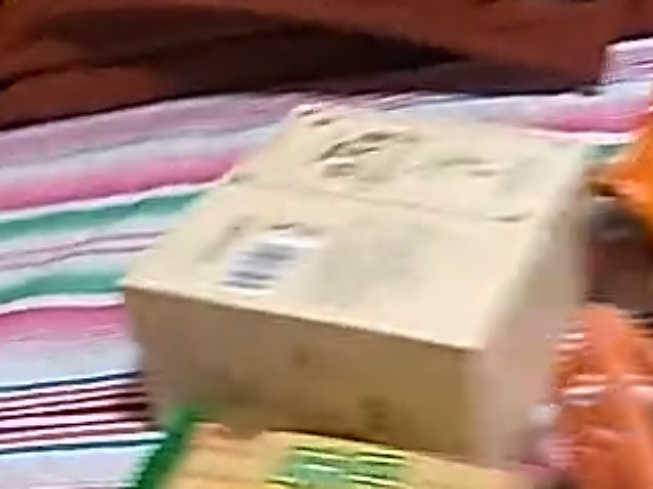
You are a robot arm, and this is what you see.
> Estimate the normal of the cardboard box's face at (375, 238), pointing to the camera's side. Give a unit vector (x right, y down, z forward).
x=-0.14, y=-0.83, z=-0.54
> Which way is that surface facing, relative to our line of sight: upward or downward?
Up
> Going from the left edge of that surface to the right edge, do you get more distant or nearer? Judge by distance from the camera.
Nearer
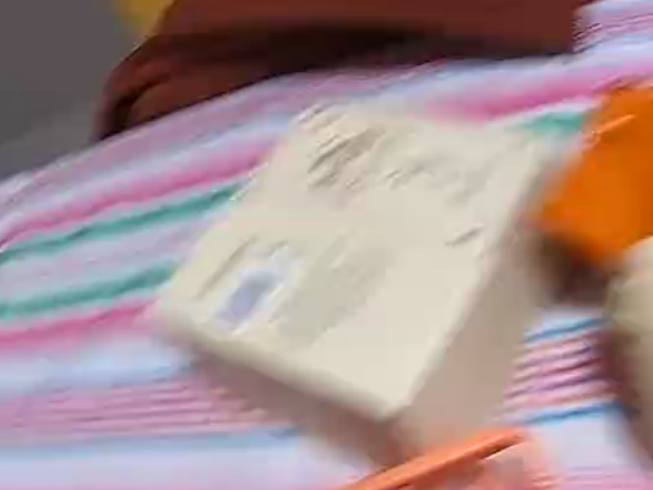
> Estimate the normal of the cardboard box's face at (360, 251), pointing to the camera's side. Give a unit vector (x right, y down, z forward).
x=-0.37, y=-0.67, z=-0.64
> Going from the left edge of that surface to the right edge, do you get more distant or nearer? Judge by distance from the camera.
Nearer
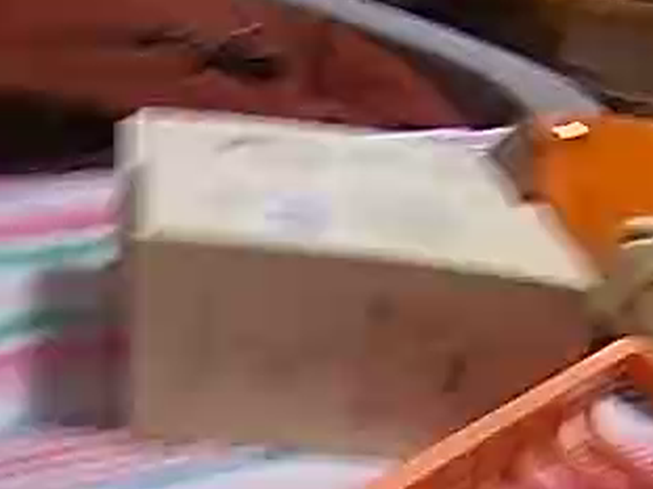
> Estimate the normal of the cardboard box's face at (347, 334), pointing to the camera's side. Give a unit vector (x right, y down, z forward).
x=0.10, y=0.31, z=-0.94
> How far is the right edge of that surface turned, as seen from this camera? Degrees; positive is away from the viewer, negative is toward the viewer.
7
